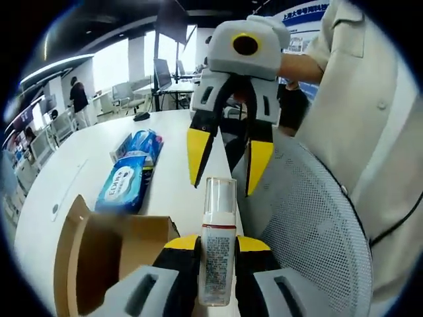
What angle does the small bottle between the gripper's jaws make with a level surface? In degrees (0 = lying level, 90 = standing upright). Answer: 26°
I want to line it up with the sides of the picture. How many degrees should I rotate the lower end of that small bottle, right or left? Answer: turn it right by 3°
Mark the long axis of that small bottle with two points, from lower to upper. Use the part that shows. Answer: (214, 306) and (221, 178)
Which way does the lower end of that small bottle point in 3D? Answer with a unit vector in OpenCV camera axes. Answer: [-0.07, 0.90, -0.44]
